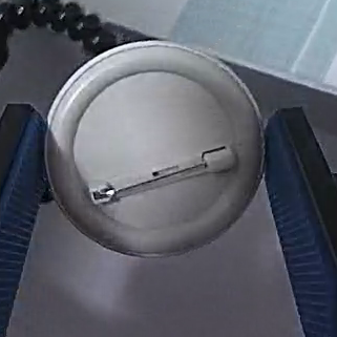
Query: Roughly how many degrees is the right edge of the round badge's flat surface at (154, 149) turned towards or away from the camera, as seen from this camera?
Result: 3° away from the camera
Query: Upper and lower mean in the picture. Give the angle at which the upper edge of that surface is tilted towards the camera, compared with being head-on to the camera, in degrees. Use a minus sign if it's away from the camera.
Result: 4
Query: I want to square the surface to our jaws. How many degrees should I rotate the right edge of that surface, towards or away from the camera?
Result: Turn it 3° towards the camera
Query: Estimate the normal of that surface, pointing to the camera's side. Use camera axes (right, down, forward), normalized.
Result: (0.07, 0.09, -0.99)
